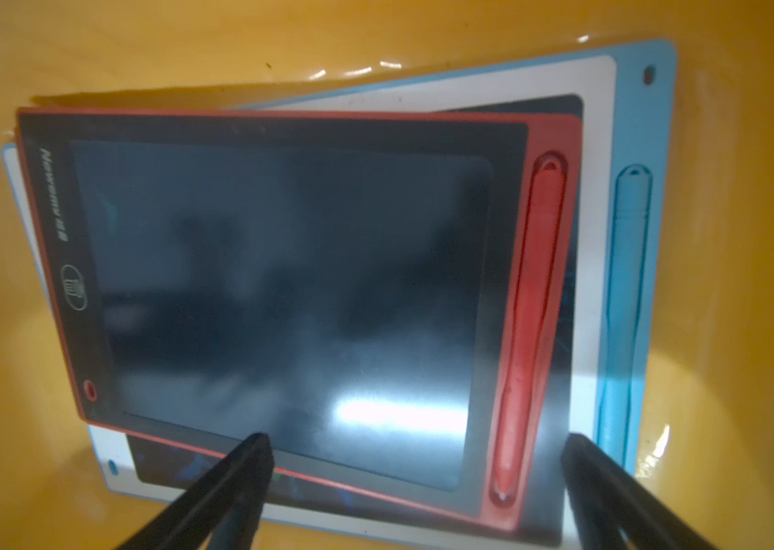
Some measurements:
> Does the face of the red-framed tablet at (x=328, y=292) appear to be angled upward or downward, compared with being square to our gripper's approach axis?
up
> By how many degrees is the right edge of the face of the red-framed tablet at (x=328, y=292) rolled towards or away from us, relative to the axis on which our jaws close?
10° towards
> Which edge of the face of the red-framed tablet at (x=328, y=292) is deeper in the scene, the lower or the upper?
lower
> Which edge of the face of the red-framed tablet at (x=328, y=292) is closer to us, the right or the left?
right
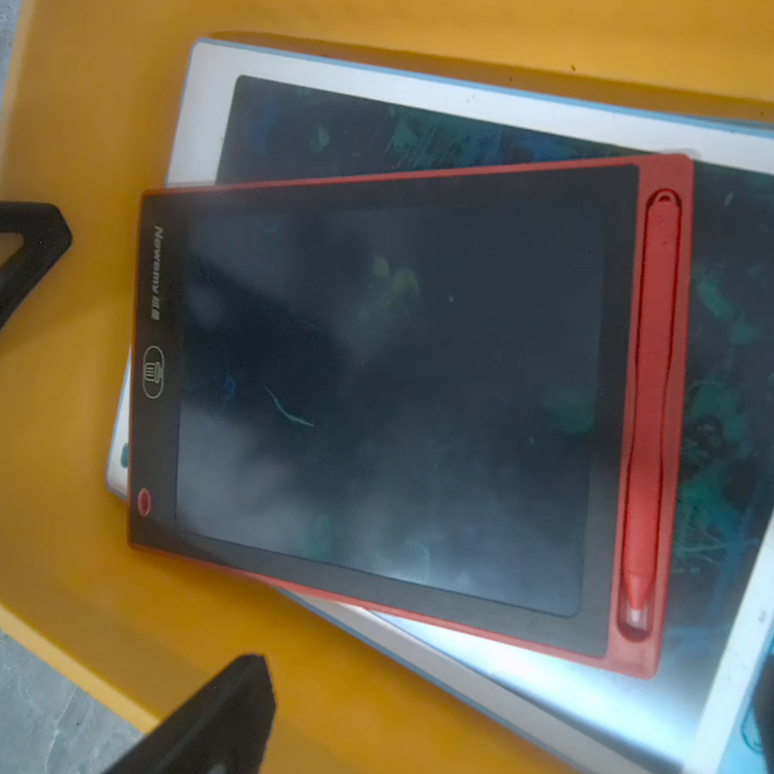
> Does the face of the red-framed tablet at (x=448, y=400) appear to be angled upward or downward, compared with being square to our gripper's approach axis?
up
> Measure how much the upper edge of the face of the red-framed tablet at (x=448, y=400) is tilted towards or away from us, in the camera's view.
5° towards
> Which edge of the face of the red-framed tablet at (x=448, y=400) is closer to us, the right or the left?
right
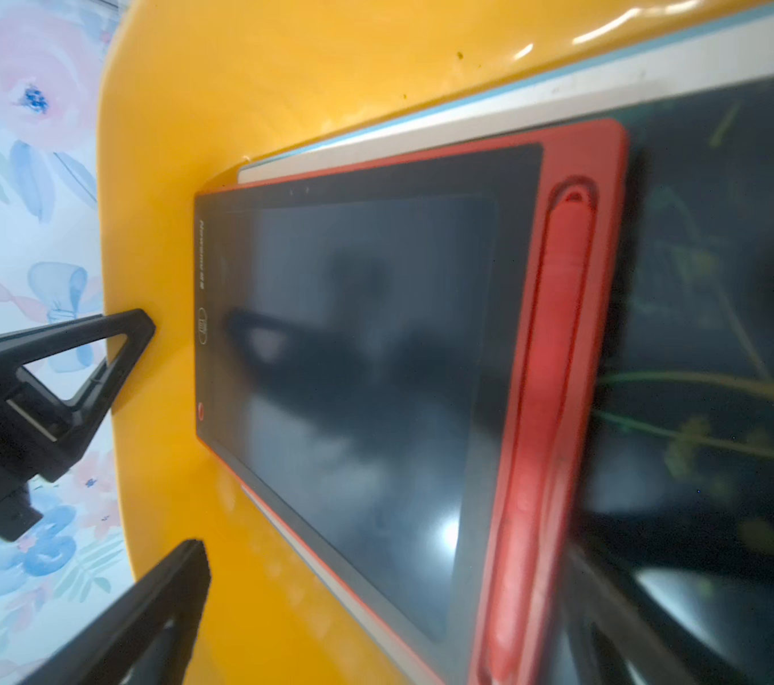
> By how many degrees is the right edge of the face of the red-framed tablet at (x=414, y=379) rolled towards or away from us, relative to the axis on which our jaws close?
45° towards
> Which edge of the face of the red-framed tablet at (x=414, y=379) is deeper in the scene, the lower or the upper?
lower
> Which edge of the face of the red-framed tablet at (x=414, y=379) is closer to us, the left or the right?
right
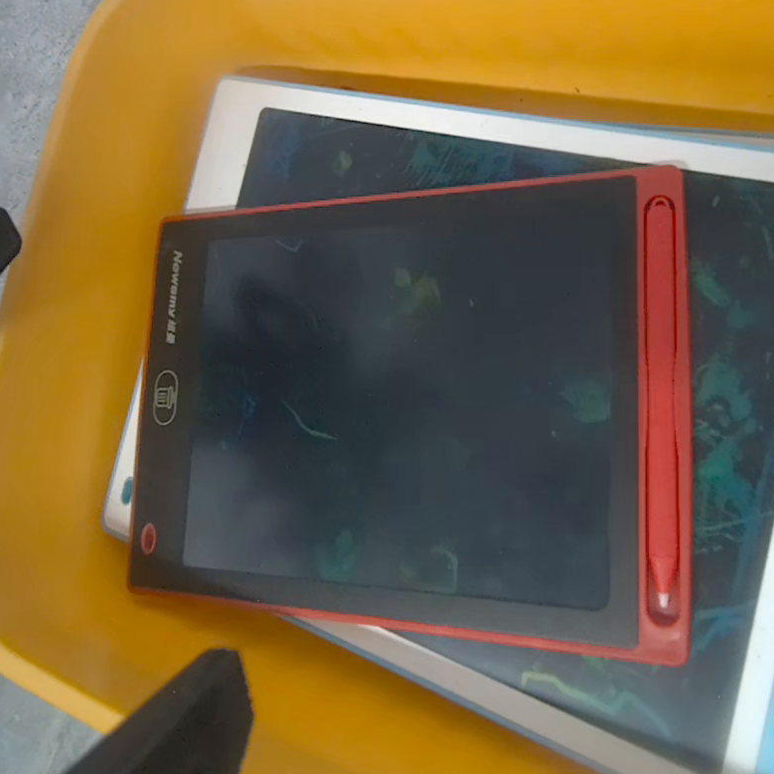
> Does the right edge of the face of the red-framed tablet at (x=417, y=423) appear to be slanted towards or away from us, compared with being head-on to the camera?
towards
